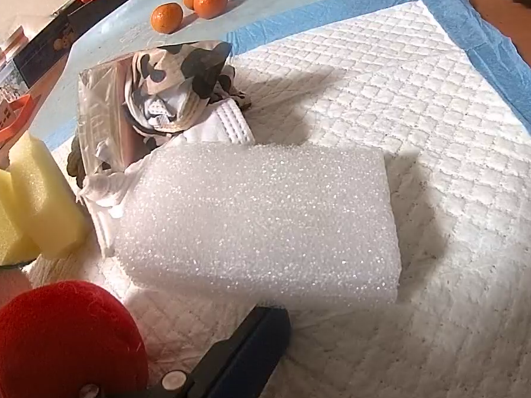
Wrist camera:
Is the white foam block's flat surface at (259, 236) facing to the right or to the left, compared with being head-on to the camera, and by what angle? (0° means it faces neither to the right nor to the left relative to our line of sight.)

left by 13 degrees

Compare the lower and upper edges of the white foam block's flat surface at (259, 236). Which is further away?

upper

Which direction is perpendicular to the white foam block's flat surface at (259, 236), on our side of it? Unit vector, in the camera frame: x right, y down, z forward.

[-0.16, -0.64, -0.75]

